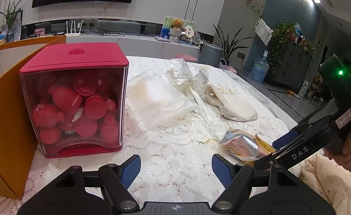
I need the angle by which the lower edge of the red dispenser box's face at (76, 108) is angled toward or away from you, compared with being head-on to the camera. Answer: 31° away
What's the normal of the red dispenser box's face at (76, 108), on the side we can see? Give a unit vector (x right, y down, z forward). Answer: (0.37, 0.52, -0.77)
